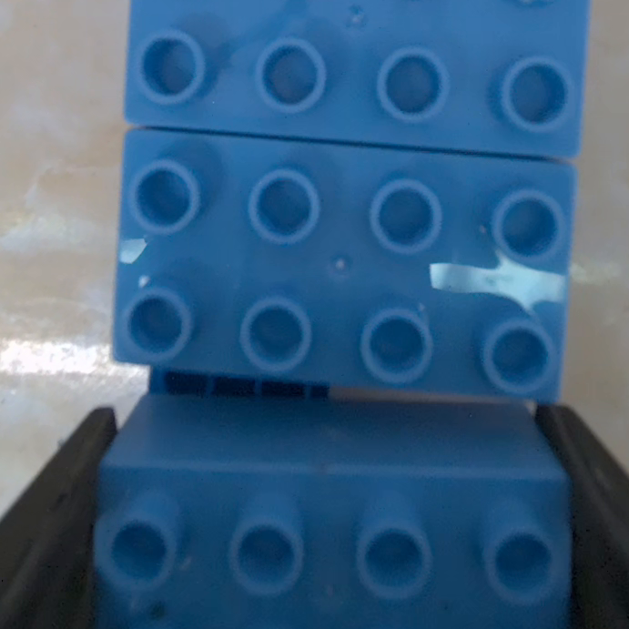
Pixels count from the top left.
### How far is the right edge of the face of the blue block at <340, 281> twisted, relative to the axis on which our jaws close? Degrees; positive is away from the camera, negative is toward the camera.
0

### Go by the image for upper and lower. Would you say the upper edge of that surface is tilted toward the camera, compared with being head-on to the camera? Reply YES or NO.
YES

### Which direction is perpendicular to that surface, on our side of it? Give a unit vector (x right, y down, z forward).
(-0.03, 0.29, -0.96)

